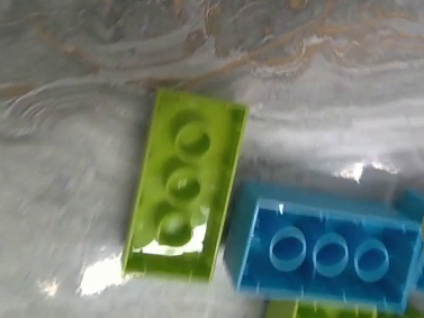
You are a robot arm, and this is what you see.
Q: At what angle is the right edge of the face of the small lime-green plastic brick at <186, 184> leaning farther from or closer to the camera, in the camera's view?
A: 7° farther from the camera
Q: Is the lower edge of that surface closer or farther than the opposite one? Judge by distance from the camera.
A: Farther
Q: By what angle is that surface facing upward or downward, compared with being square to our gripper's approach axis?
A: 21° upward
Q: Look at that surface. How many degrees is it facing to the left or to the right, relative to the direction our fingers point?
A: 9° to the right
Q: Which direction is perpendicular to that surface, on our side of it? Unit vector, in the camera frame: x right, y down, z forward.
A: (0.16, 0.31, -0.94)
